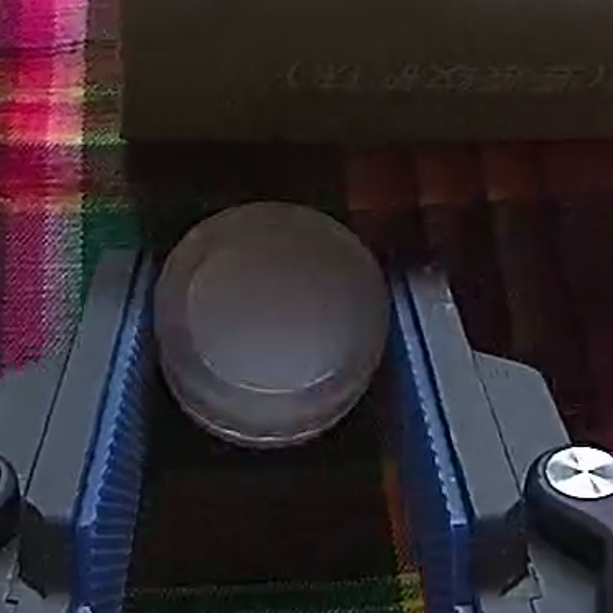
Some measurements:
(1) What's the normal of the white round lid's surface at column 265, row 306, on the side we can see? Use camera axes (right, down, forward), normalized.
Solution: (0.11, -0.37, -0.92)
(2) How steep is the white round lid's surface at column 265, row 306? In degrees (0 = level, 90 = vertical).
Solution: 1°
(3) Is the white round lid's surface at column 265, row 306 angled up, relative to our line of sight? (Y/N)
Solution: Y
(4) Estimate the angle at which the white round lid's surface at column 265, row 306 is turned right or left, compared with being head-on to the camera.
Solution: 5° right
